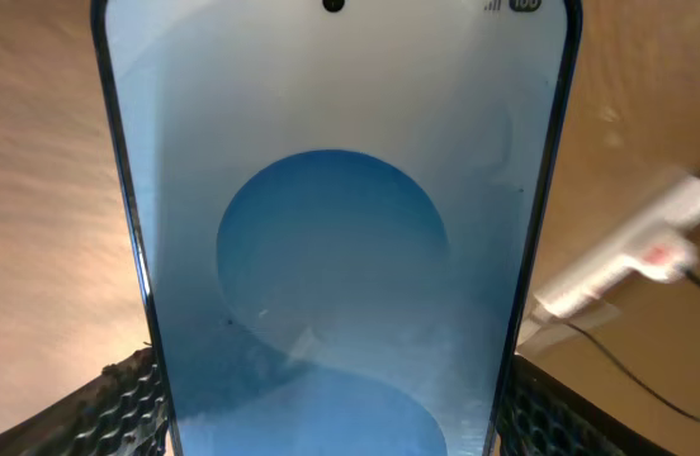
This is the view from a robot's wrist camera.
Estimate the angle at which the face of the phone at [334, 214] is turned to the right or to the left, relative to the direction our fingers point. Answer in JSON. {"direction": "none", "degrees": 0}
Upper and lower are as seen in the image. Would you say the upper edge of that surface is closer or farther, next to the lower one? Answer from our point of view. Closer
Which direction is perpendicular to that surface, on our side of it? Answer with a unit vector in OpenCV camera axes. [0.01, 0.36, -0.93]
